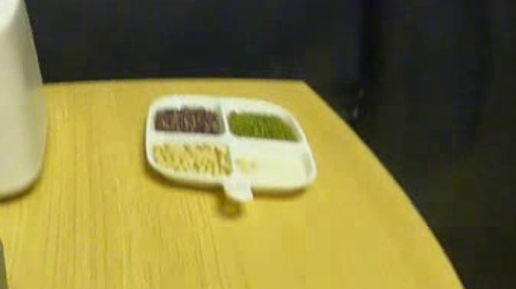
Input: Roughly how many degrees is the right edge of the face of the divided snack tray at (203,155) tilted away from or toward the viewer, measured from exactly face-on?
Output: 7° away.
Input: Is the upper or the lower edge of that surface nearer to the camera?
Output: Lower.
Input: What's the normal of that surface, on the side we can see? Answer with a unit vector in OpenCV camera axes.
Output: x=0.13, y=-0.84, z=-0.52
